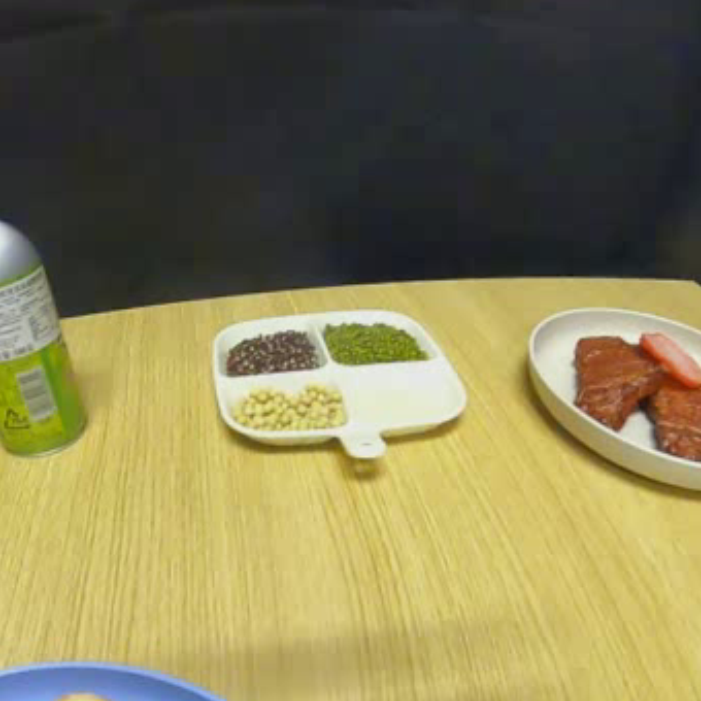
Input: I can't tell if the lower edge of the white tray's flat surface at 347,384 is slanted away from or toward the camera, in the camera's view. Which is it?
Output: toward the camera
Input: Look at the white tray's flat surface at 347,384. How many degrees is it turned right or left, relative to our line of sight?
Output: 2° left
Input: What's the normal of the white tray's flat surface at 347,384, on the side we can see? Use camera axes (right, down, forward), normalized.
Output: [-0.03, -0.87, -0.50]
